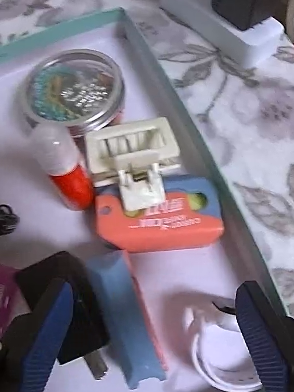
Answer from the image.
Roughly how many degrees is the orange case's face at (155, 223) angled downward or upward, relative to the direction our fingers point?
up by 36°
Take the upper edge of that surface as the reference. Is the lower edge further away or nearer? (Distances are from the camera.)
nearer
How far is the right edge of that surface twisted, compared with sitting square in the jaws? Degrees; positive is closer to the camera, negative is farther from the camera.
-1
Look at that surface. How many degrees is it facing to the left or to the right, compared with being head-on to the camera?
right by 2°
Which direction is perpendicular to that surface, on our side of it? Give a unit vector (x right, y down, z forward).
x=0.00, y=-0.38, z=-0.93
